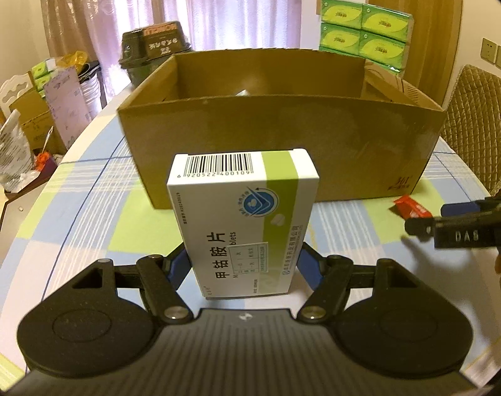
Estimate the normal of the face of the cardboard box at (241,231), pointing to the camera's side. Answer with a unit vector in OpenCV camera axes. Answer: x=0.07, y=0.66, z=-0.74
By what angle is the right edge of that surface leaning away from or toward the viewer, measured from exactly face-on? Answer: Away from the viewer by 4 degrees
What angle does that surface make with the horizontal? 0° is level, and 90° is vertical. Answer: 85 degrees
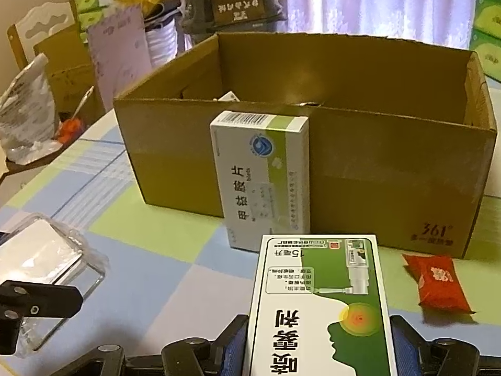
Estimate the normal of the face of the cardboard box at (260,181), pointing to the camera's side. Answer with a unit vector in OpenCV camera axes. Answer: x=-0.38, y=0.52, z=-0.76
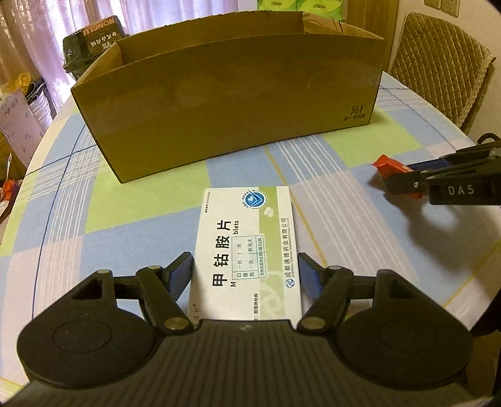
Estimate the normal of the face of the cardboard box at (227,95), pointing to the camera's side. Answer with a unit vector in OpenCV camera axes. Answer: x=0.30, y=0.76, z=-0.58
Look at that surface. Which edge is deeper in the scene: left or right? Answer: The right edge
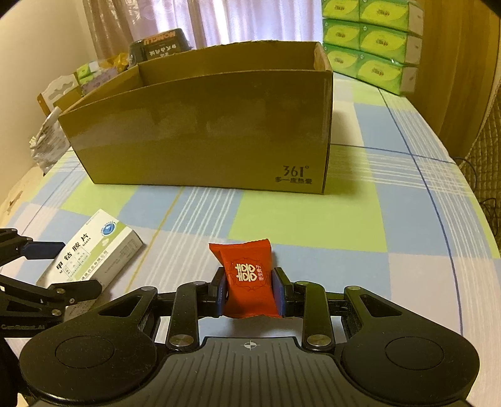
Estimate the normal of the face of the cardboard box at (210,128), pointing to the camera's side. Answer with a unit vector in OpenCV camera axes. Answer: x=-0.20, y=0.73, z=-0.66
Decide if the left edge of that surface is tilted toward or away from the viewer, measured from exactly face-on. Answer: Away from the viewer
